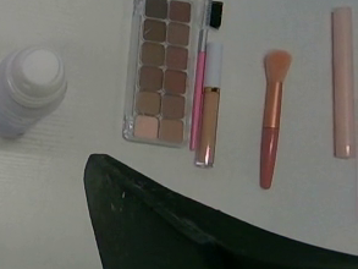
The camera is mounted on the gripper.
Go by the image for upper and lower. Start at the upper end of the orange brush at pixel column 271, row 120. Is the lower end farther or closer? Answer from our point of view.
Closer
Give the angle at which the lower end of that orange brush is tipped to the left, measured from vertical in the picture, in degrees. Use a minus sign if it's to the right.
6
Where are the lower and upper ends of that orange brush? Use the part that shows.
column 264, row 188 and column 278, row 50
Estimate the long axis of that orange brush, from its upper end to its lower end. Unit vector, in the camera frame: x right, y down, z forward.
[-0.13, 0.97, -0.18]
